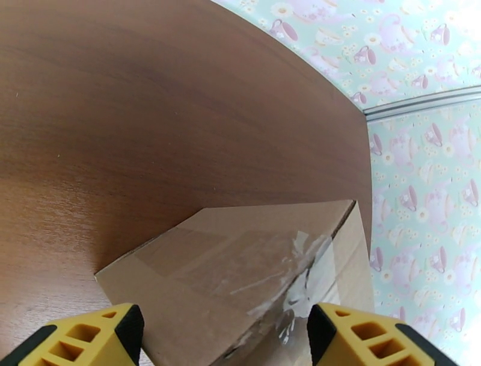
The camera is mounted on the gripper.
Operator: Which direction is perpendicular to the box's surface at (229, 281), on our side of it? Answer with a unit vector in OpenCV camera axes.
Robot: (-0.35, -0.91, -0.21)
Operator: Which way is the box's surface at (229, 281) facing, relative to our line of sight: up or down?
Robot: up
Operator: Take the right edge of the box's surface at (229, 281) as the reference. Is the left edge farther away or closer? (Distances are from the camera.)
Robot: farther away
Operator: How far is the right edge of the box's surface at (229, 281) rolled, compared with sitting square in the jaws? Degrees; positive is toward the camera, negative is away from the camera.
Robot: 22
